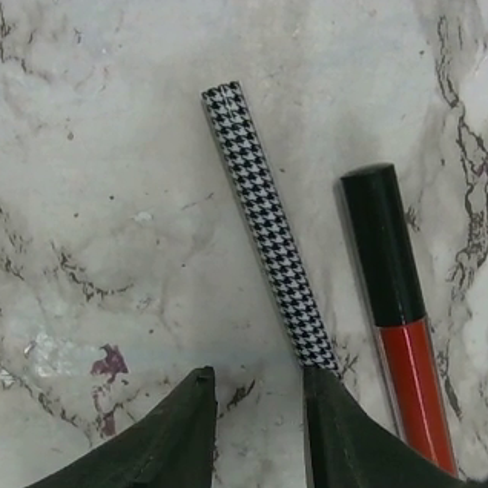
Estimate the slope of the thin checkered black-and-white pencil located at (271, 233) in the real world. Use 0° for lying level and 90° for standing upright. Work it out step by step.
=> Ends: upper (218, 86); lower (321, 374)
Axis, lower to upper (right, down, forward): (-0.34, -0.93, -0.15)
Up: (0.04, 0.13, -0.99)
Result: 1 deg.
